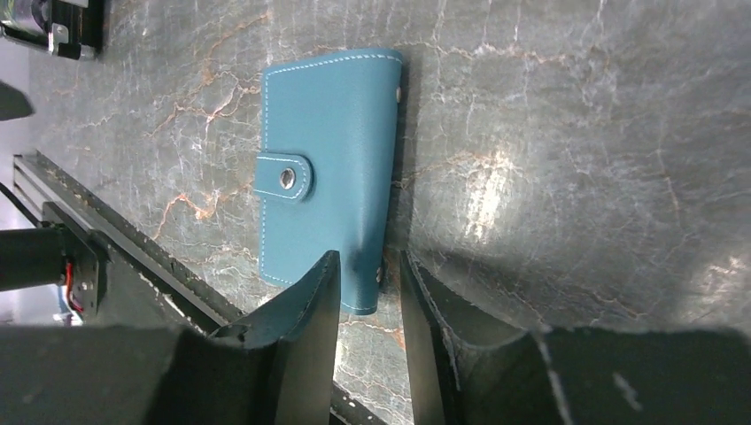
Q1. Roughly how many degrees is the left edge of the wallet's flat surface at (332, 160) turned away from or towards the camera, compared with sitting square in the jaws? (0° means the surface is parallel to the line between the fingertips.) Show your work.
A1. Normal (right, down, forward): x=-0.61, y=0.07, z=-0.79
Line between the fingertips: x=1.00, y=0.00, z=0.00
Result: 38° away.

